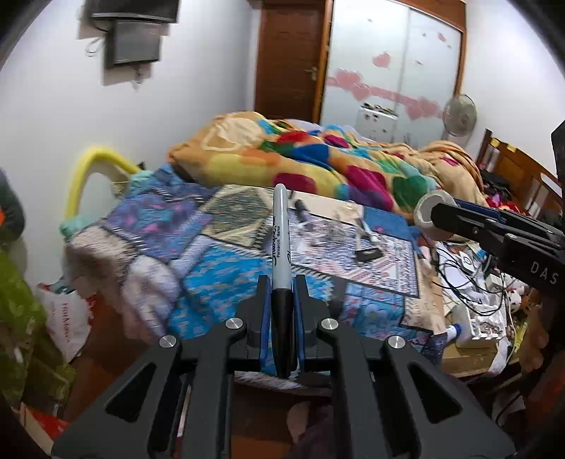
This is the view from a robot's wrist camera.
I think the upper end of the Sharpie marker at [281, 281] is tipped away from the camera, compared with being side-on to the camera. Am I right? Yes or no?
yes

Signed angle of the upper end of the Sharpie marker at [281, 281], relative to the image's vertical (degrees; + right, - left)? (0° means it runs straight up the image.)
-1

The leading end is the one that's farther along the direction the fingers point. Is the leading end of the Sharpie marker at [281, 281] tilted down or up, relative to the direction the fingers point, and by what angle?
up by 37°

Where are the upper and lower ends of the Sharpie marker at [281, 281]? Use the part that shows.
[279, 184] and [284, 377]

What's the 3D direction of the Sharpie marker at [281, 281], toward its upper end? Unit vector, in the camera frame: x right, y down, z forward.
x=-0.02, y=-0.80, z=0.60

